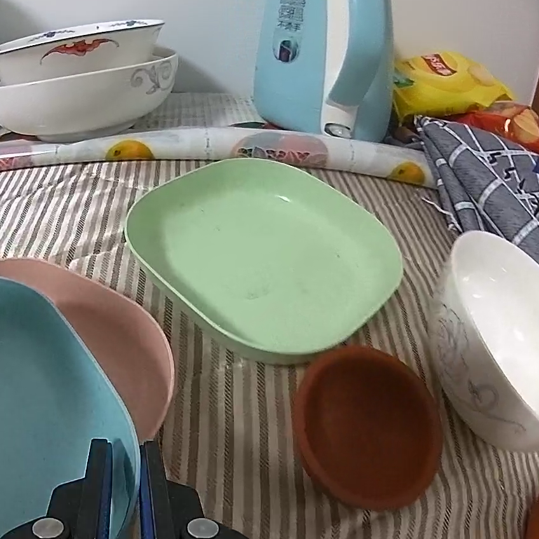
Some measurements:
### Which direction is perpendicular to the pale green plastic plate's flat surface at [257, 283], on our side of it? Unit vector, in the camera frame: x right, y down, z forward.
(0.18, -0.70, -0.69)

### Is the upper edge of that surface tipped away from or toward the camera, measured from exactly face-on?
Away from the camera.

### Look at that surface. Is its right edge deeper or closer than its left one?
Deeper.

